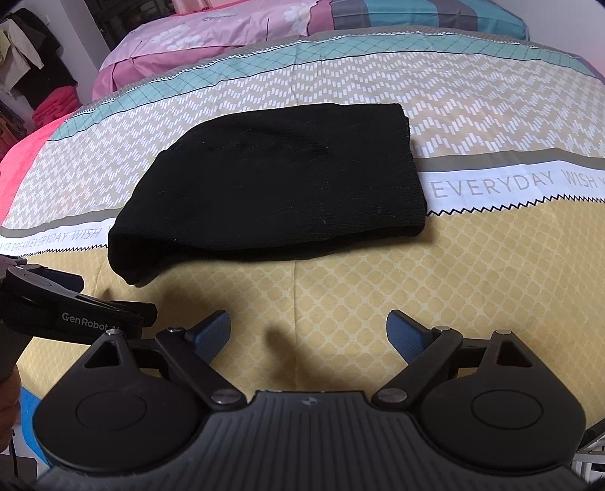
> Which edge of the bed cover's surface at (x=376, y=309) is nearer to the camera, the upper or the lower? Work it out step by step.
Normal (right, down, forward): x=-0.14, y=-0.49, z=-0.86
Result: The lower edge.
